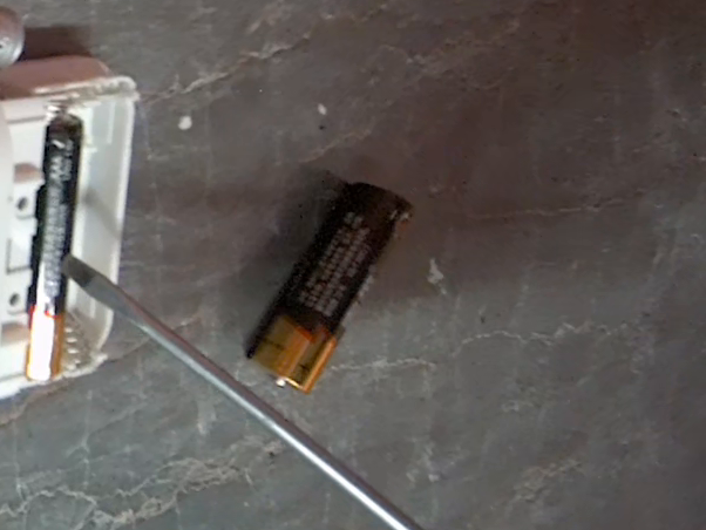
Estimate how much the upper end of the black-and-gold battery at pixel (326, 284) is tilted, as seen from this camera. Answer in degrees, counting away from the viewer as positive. 9
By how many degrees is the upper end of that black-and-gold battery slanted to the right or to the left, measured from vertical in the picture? to the right by 29°
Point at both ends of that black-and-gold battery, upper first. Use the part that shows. (381, 187) and (273, 379)
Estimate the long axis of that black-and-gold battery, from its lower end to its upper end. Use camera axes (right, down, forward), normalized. [0.44, -0.88, 0.18]
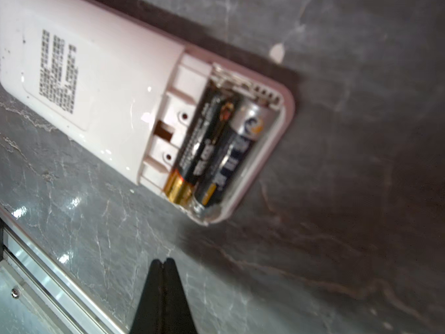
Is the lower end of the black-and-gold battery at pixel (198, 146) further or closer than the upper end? further
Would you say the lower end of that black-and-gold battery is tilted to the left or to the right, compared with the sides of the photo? to the left
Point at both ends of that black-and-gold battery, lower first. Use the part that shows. (172, 202) and (225, 88)
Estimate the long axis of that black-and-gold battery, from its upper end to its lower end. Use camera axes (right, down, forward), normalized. [-0.45, 0.78, 0.45]
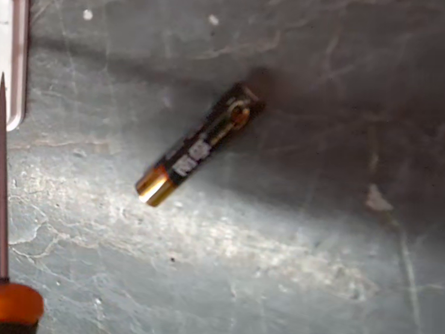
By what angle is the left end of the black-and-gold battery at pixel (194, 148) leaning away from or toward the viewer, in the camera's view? away from the viewer by 19°
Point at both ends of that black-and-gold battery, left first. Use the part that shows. (140, 198) and (254, 92)
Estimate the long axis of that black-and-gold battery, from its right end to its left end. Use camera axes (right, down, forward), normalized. [-0.71, 0.64, 0.30]
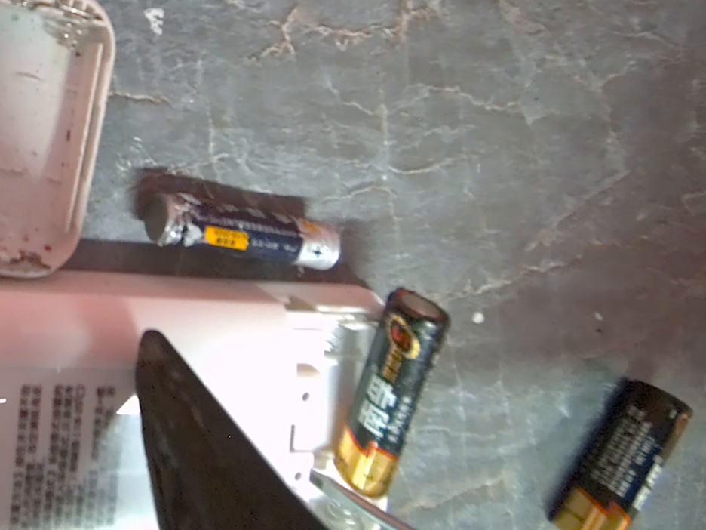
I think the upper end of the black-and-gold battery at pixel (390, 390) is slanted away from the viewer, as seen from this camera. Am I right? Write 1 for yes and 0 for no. 0
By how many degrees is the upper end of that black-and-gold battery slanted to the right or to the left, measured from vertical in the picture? to the right by 17°
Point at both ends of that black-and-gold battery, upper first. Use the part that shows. (419, 295) and (359, 491)
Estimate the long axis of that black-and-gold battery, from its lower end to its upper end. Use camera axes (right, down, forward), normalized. [0.32, -0.92, -0.23]
